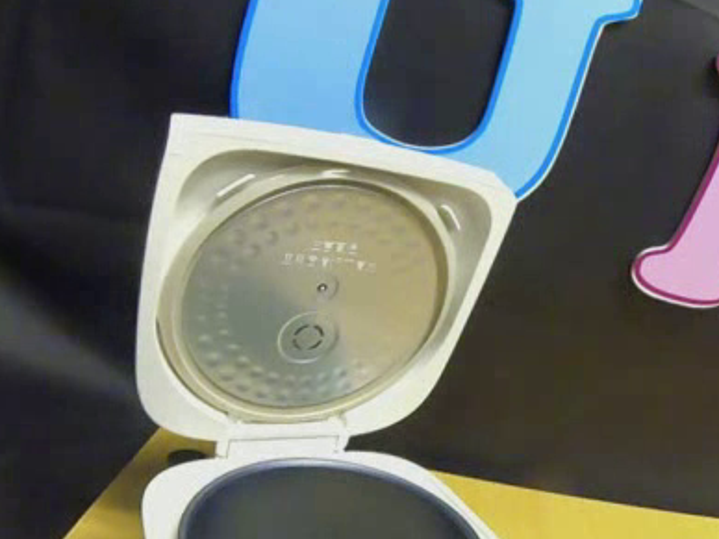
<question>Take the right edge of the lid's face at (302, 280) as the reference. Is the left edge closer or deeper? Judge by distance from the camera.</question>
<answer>Closer</answer>
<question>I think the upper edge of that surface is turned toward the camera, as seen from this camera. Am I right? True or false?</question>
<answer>True</answer>
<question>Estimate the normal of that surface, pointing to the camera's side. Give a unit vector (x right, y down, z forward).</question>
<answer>(0.37, 0.41, -0.83)</answer>
